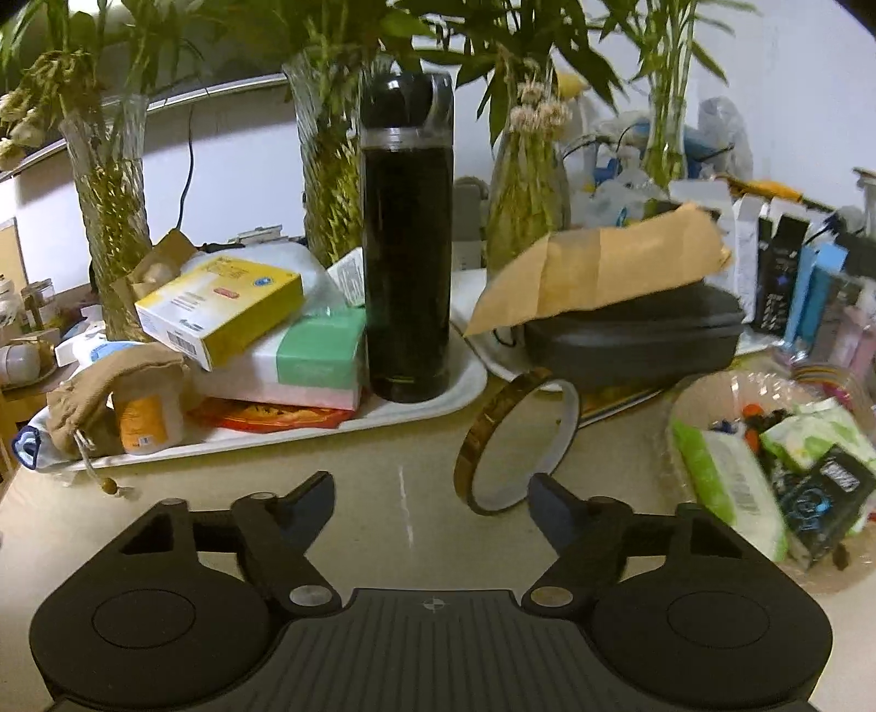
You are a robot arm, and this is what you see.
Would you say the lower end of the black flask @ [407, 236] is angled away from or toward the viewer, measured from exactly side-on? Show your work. Ends: lower [413, 402]; upper [403, 72]
Axis, upper to lower (right, down, forward): x=0.00, y=0.88, z=0.48
Result: away from the viewer
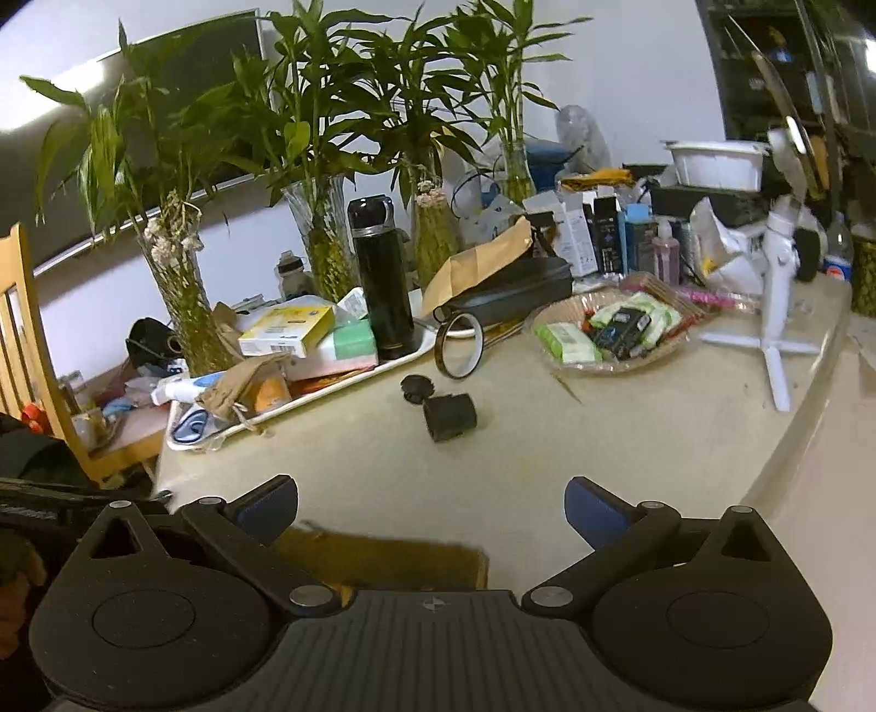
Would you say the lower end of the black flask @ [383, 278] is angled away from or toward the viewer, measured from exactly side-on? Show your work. Ends: lower [399, 361]; upper [368, 196]
Axis, upper to lower (right, down, forward): x=0.14, y=0.90, z=0.41
Result: away from the viewer
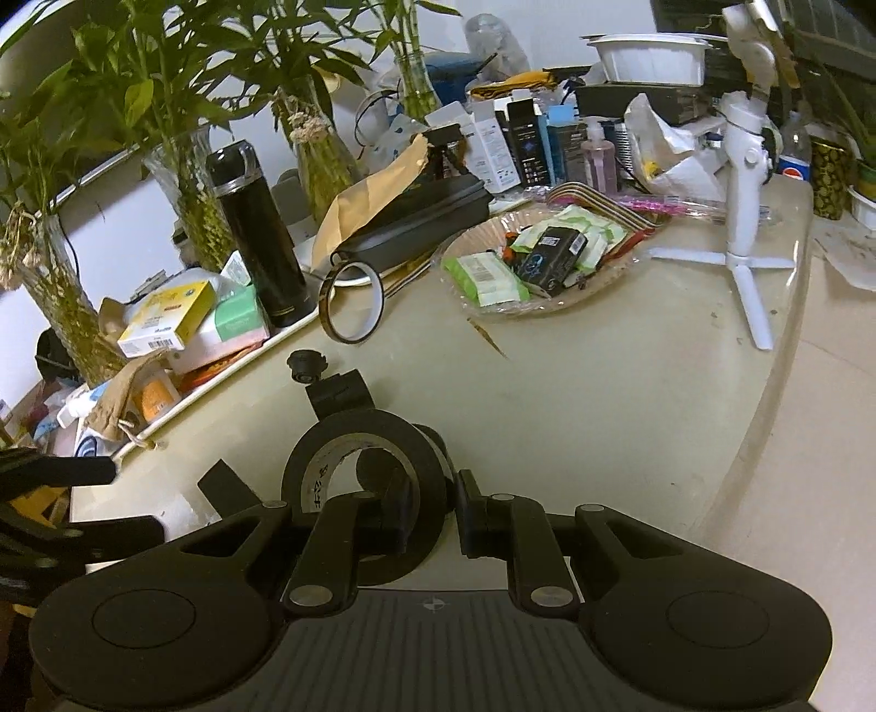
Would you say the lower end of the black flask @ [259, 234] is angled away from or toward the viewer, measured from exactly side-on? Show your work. Ends: lower [297, 321]; upper [225, 146]
Axis, upper to lower (right, down, forward): x=0.21, y=0.78, z=0.59
Result: away from the viewer
